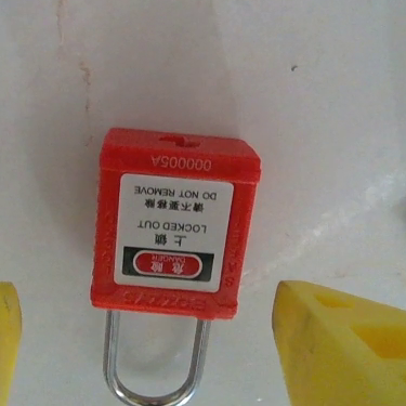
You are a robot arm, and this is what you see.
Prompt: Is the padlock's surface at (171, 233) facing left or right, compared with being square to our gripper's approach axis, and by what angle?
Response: 0 degrees

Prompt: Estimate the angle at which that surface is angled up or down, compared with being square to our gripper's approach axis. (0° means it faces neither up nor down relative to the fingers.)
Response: up by 11 degrees

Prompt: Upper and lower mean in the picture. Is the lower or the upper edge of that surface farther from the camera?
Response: lower

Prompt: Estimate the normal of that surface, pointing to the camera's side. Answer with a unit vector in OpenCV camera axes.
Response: [0.12, 0.37, -0.92]

